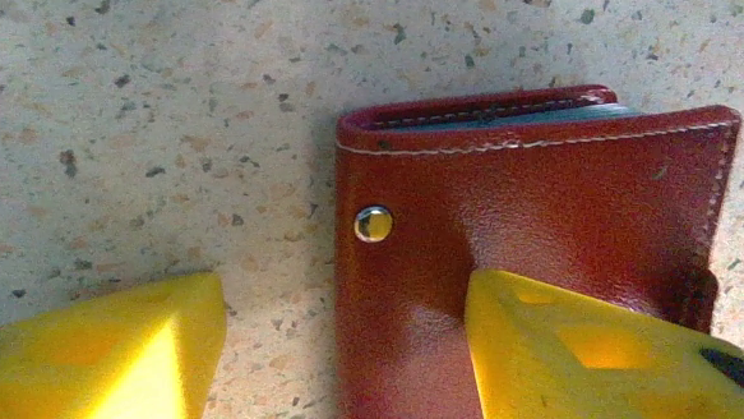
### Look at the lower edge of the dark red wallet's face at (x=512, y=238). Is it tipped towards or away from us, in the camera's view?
Away.

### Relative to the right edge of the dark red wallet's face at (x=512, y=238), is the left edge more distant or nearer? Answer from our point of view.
Nearer.

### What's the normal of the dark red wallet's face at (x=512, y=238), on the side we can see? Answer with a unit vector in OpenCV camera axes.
x=0.27, y=0.49, z=-0.83

